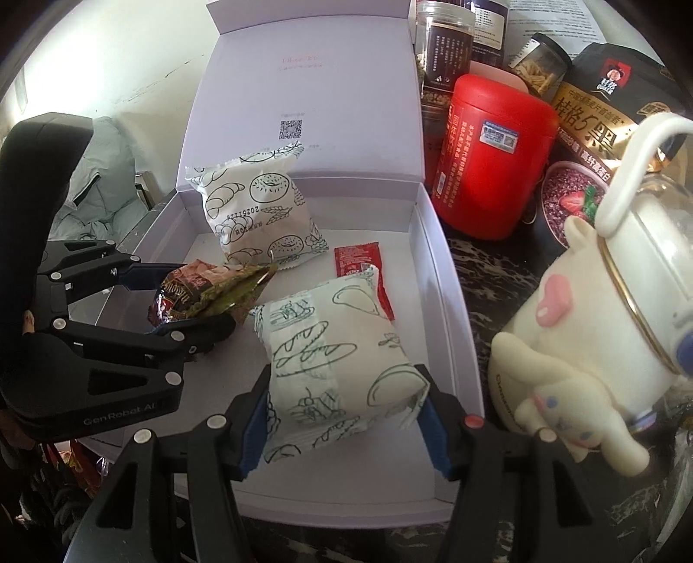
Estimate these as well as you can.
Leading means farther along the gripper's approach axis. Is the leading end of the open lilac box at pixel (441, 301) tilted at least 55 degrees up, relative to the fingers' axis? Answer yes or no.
No
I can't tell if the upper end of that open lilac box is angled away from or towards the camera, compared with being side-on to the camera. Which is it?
Away
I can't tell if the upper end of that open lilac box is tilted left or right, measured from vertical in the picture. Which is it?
Left
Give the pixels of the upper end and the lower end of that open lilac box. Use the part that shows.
(412, 186) and (458, 419)
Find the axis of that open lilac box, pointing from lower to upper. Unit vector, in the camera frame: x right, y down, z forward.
x=0.02, y=-0.79, z=0.61
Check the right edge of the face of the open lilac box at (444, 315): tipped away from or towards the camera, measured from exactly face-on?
Towards
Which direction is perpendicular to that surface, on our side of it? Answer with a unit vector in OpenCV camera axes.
x=-1.00, y=-0.07, z=-0.05
